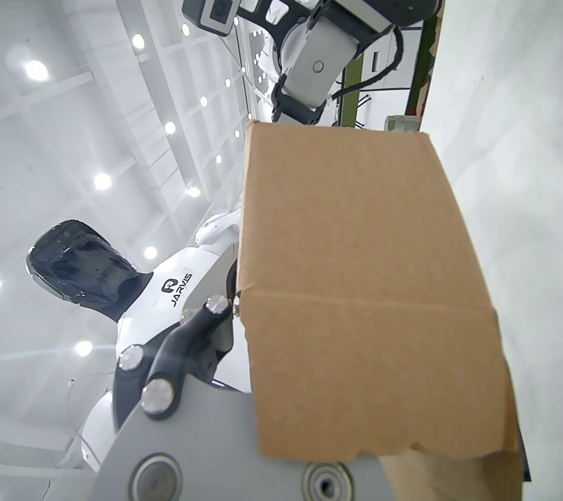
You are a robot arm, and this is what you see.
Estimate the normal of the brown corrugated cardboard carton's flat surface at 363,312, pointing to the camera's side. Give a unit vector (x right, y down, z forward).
x=0.13, y=-0.43, z=-0.89
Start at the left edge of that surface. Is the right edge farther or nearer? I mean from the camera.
farther
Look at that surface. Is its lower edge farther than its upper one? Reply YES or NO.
NO
